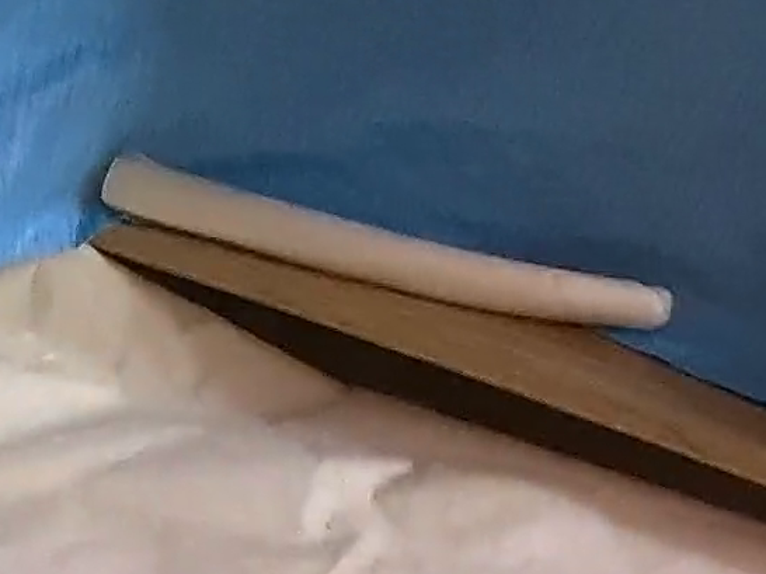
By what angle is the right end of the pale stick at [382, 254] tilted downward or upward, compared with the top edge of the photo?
Down by 14 degrees.
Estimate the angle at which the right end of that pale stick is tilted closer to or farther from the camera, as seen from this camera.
Farther by 2 degrees.
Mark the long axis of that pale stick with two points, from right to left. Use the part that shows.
[665, 331] and [100, 191]
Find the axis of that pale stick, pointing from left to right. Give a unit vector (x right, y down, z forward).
(0.97, 0.26, 0.03)
